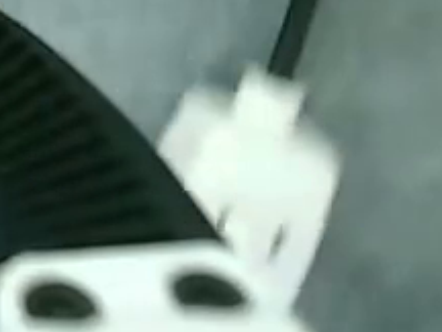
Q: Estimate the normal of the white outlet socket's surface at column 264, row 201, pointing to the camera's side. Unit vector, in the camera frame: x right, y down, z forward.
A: [0.35, 0.41, -0.84]
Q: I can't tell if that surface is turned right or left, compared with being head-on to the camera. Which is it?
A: Right
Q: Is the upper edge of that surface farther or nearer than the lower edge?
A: Nearer
